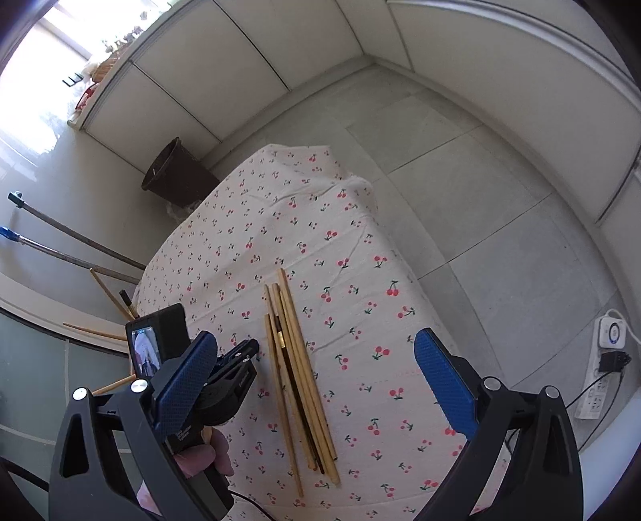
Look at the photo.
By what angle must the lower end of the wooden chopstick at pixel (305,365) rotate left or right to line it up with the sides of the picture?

turn it 17 degrees left

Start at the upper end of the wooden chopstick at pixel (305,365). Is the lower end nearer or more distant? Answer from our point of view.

nearer

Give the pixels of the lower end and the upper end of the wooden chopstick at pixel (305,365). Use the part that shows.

(336,459) and (279,268)

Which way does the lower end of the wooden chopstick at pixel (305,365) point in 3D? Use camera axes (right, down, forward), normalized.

(0.29, 0.81, -0.51)

